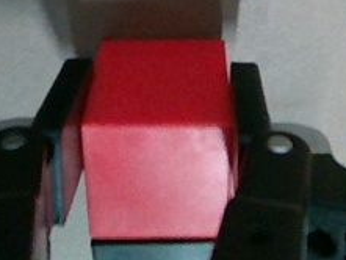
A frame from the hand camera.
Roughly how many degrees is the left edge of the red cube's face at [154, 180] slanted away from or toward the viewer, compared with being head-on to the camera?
away by 5°
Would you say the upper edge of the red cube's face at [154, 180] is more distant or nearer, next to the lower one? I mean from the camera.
nearer
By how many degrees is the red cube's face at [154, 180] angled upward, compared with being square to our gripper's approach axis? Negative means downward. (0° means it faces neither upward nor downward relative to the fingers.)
-8
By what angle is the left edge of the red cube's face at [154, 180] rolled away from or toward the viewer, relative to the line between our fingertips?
0°
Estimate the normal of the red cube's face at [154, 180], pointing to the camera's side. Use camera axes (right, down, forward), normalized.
[-0.04, 0.56, -0.83]
